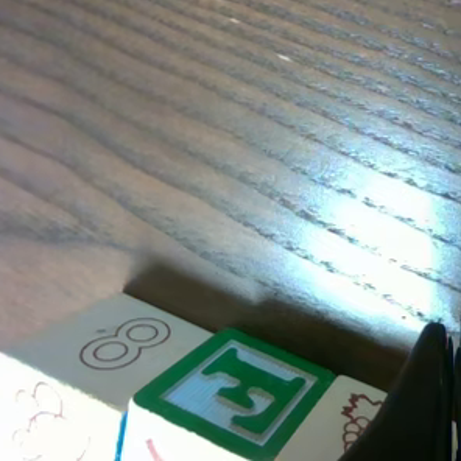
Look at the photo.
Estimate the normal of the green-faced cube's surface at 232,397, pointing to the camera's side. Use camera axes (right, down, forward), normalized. [0.10, -0.89, -0.45]
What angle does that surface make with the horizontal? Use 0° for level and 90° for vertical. 87°
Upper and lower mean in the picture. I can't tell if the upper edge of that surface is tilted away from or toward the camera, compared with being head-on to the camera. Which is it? away
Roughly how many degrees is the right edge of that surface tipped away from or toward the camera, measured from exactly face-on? 5° away
